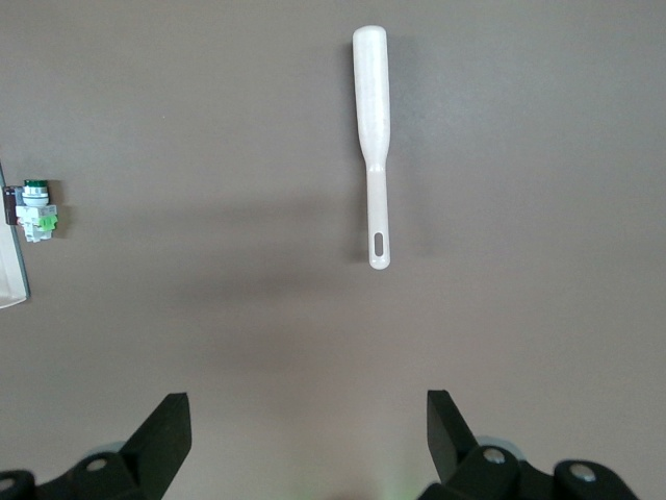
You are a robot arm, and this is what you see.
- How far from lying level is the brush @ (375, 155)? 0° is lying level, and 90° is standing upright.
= 2 deg
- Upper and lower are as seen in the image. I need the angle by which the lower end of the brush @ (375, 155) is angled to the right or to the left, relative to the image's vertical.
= to the right by 3 deg
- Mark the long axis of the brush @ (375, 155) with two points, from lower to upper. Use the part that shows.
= (380, 269) and (368, 26)
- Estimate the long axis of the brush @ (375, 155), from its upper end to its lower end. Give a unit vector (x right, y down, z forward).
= x=0.07, y=0.97, z=0.21
